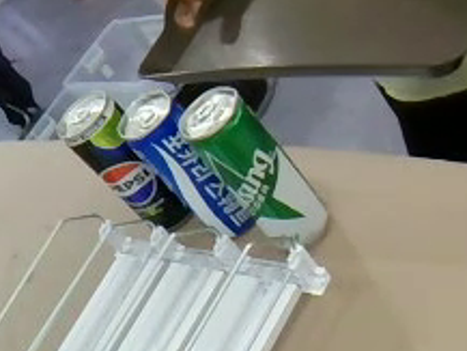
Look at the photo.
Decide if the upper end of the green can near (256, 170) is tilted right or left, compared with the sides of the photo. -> left
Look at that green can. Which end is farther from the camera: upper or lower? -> lower
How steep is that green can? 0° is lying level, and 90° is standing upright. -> 79 degrees
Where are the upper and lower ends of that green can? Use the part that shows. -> (196, 100) and (313, 241)
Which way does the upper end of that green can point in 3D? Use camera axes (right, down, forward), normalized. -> x=-0.59, y=-0.69, z=-0.41
